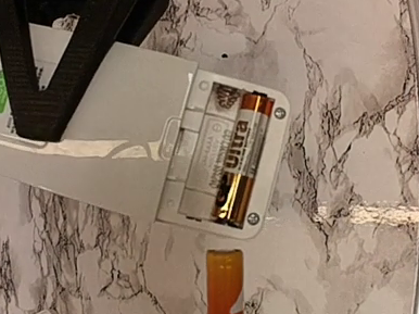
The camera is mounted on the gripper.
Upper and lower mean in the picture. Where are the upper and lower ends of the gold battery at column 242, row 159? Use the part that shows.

column 260, row 94 and column 225, row 224

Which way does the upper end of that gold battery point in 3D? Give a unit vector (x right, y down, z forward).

[0.27, -0.96, 0.09]

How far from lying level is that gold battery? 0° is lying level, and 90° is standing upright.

1 degree

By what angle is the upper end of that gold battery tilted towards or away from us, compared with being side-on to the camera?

7 degrees away

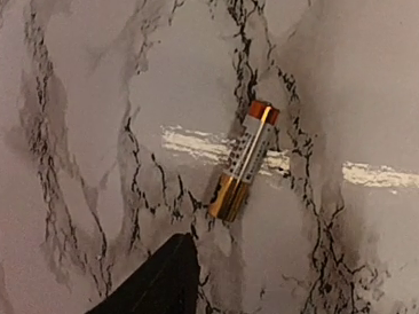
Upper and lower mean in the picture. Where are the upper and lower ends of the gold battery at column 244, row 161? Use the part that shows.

column 268, row 104 and column 219, row 219

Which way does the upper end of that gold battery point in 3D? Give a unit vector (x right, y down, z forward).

[0.39, -0.91, -0.13]

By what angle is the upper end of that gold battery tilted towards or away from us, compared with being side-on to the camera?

7 degrees towards

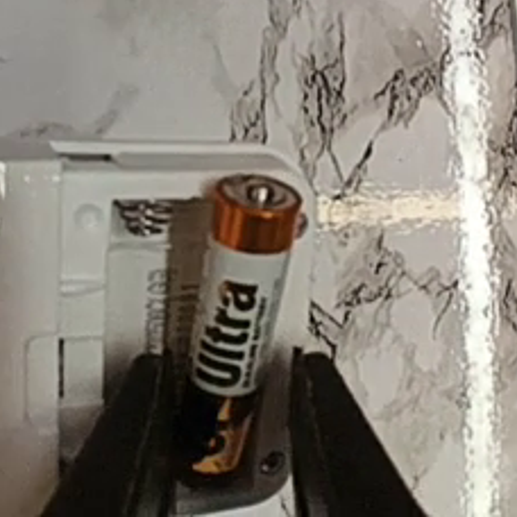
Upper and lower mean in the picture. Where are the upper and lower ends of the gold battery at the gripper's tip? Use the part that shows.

column 259, row 175 and column 209, row 477

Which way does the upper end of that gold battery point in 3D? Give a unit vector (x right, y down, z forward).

[0.14, -0.85, -0.50]

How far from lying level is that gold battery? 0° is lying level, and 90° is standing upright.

27 degrees

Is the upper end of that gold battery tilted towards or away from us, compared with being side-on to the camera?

towards

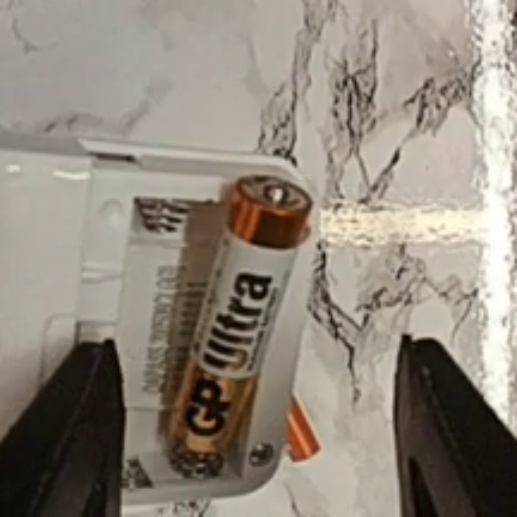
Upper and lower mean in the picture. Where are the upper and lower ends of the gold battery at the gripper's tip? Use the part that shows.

column 281, row 178 and column 189, row 476

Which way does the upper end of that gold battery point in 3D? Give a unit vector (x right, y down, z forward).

[0.25, -0.86, -0.44]

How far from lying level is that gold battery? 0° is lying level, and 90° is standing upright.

23 degrees

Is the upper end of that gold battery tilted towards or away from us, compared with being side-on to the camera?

towards

